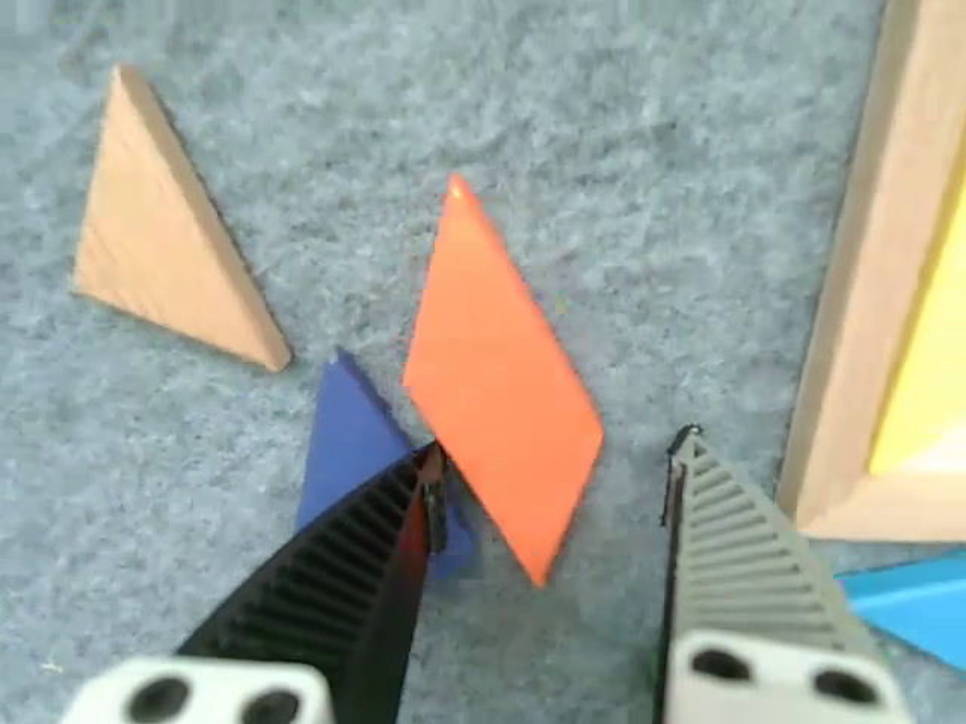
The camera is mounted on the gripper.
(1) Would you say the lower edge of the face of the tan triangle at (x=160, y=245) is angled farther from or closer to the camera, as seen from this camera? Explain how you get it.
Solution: Normal (right, down, forward): (-0.05, 0.36, -0.93)
Result: farther from the camera
